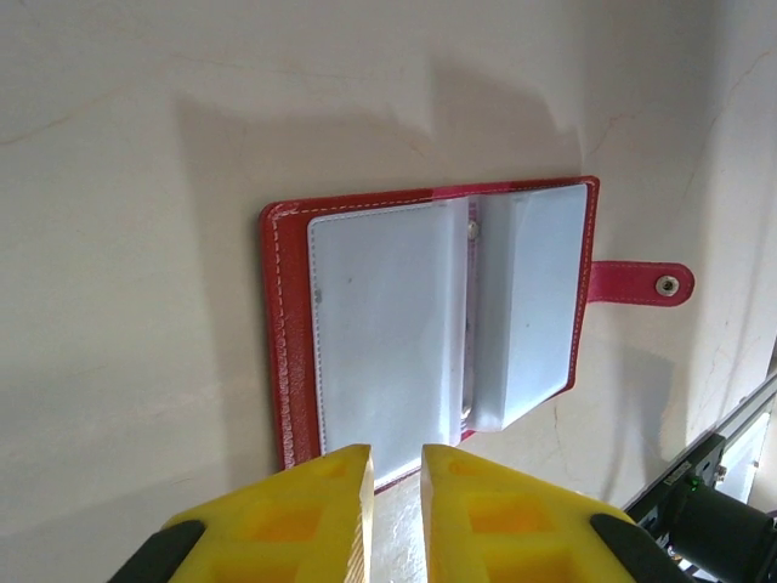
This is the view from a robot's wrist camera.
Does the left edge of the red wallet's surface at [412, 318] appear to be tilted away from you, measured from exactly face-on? No.
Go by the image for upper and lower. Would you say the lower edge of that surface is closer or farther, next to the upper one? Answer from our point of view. Farther.
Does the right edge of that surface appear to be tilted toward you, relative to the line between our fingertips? No.
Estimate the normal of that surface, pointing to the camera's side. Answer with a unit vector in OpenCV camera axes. x=0.59, y=0.24, z=-0.77
